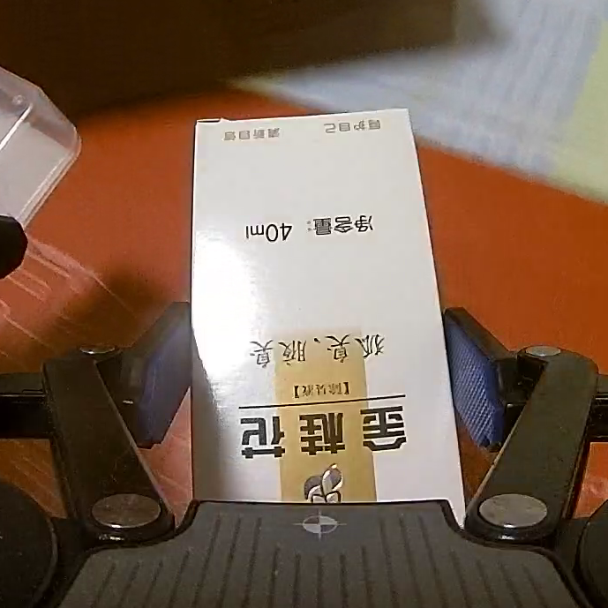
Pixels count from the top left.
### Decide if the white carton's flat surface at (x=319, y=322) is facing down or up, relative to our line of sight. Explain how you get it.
Normal (right, down, forward): [-0.06, -0.32, -0.95]
Result: up

